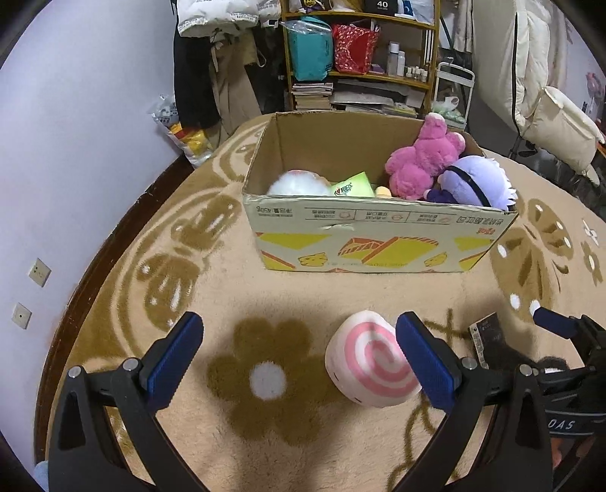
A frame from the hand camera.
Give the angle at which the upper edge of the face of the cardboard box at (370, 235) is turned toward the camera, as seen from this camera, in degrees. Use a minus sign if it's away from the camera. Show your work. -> Normal (right, down, forward): x=-0.05, y=0.85, z=-0.53
Result: 56
